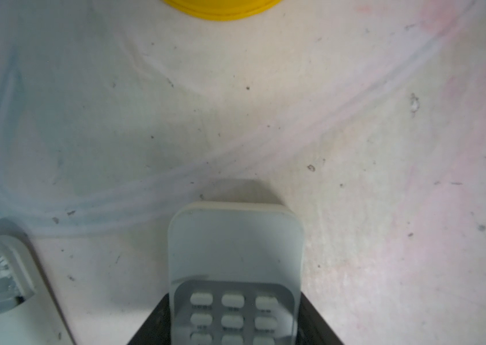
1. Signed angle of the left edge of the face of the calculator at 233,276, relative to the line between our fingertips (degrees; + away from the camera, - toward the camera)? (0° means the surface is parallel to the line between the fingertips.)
3
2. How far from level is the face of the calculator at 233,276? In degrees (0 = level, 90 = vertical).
2 degrees
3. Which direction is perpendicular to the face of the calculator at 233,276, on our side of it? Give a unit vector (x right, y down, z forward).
[0.02, 0.05, -1.00]
